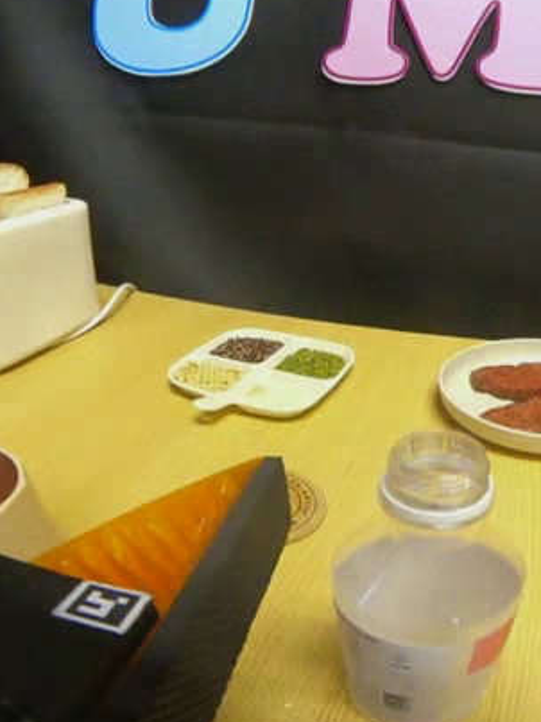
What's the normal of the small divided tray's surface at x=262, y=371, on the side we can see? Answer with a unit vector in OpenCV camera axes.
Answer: (-0.05, -0.88, -0.47)
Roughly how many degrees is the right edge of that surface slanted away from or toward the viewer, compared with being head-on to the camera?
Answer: 7 degrees toward
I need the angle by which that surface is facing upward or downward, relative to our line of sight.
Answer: 61 degrees up
